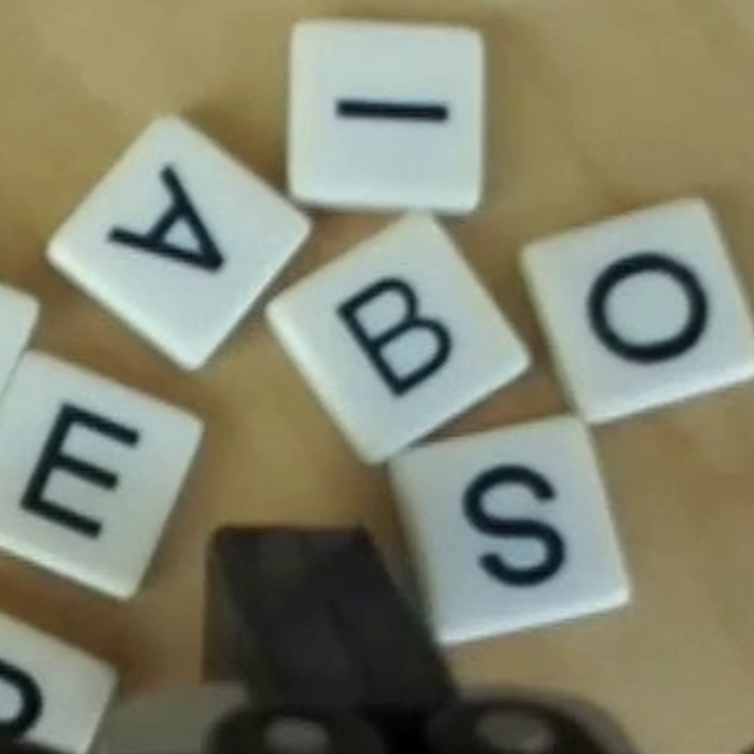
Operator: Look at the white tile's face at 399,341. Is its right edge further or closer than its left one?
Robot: further
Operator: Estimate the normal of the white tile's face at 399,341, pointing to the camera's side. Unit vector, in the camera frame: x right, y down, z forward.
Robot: [0.24, -0.14, -0.96]
